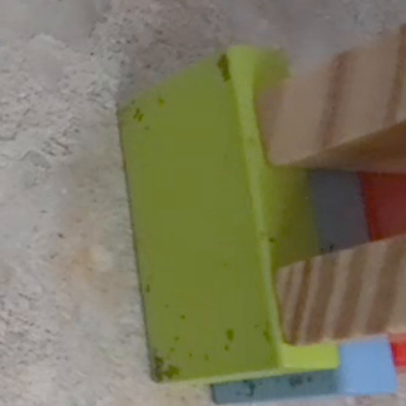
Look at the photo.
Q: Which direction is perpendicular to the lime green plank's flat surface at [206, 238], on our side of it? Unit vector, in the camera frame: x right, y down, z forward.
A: x=-0.66, y=-0.07, z=-0.75
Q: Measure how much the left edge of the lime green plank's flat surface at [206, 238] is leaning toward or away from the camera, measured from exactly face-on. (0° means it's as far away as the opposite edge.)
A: 41° away from the camera
